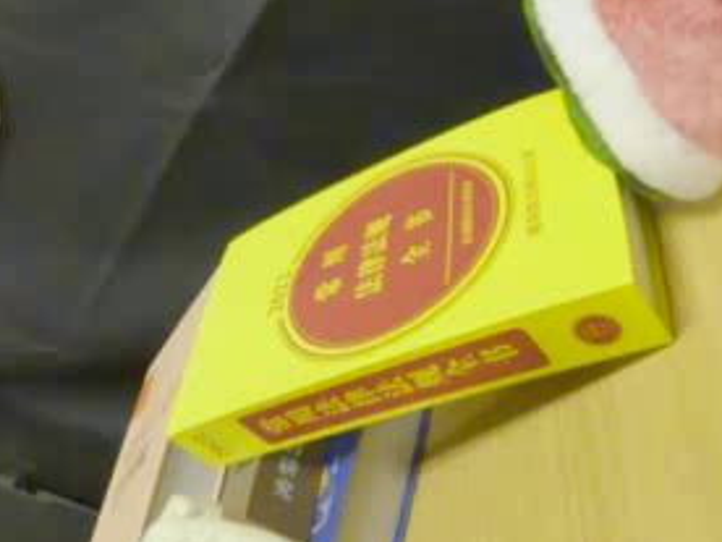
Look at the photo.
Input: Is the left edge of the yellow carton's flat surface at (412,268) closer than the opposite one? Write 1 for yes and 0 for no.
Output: 0
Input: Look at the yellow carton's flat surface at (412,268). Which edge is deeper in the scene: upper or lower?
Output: upper
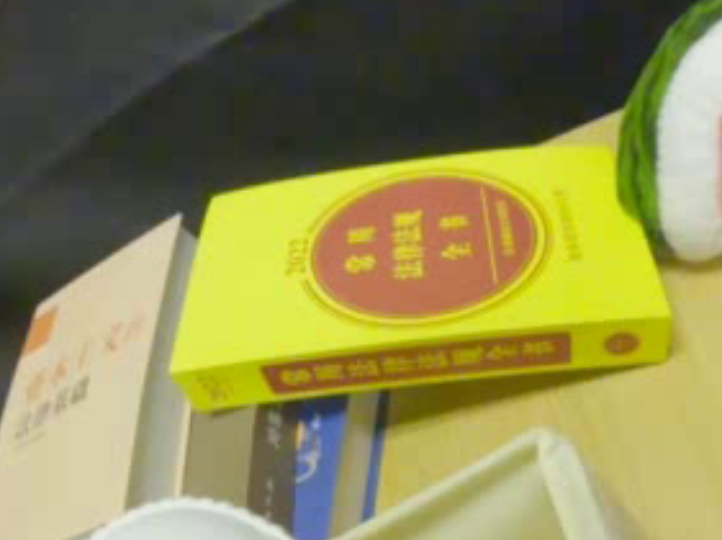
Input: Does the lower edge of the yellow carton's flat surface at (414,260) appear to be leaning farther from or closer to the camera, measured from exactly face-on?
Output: closer
